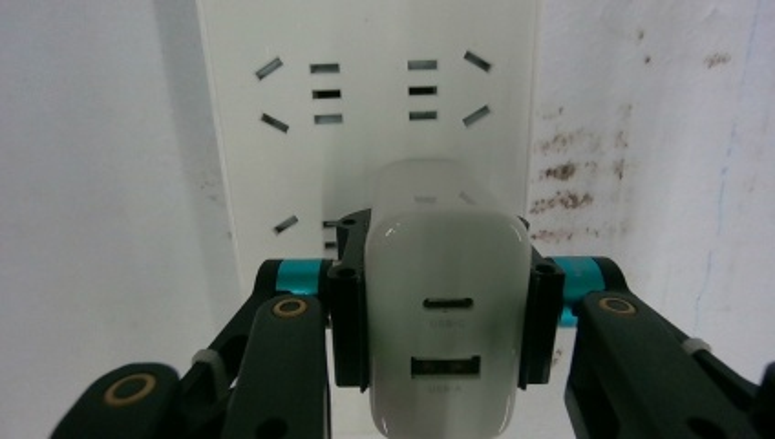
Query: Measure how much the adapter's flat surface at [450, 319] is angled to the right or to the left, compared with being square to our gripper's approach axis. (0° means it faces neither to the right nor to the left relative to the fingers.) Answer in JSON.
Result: {"direction": "none", "degrees": 0}
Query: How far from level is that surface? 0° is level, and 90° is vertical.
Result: 1°
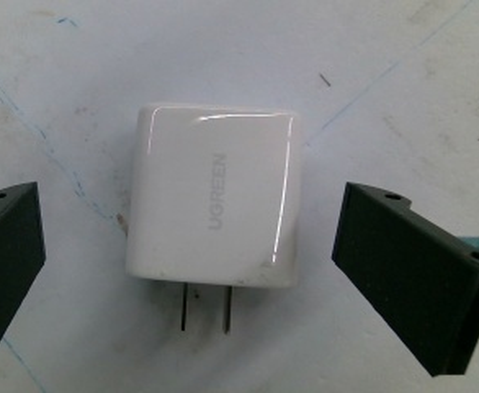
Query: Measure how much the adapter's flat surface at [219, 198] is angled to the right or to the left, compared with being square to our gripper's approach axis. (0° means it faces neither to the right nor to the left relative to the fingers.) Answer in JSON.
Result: {"direction": "left", "degrees": 4}
